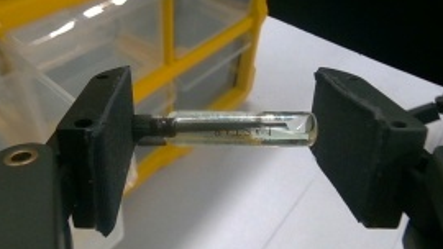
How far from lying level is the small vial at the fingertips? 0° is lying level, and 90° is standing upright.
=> 5°.
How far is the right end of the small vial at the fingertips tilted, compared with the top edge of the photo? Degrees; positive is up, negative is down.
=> 0
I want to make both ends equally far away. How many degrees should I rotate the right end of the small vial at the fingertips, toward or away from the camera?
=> Turn it 2° toward the camera.
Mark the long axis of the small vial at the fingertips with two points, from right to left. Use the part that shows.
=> (315, 130) and (136, 129)
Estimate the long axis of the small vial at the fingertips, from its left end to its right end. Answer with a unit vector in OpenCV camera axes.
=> [1.00, 0.00, 0.02]
